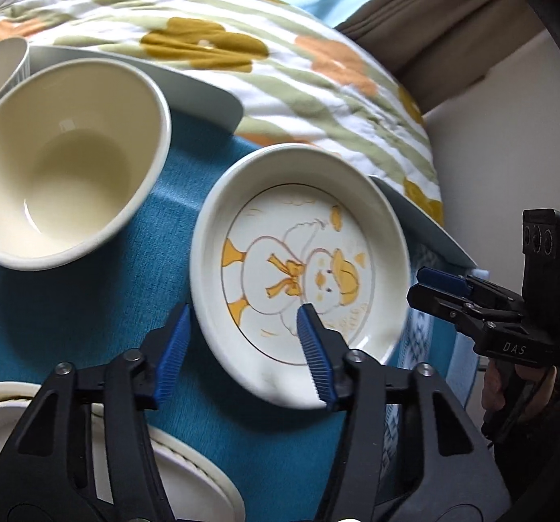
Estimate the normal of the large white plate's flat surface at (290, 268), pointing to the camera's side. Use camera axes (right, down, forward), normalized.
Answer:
(0.48, -0.16, -0.87)
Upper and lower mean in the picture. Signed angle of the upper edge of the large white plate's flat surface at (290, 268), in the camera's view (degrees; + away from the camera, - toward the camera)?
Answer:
9
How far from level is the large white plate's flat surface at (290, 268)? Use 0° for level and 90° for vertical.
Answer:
1°
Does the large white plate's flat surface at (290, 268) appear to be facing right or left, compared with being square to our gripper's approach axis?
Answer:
Right
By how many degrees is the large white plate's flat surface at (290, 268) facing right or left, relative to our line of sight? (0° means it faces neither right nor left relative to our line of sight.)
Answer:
31° right
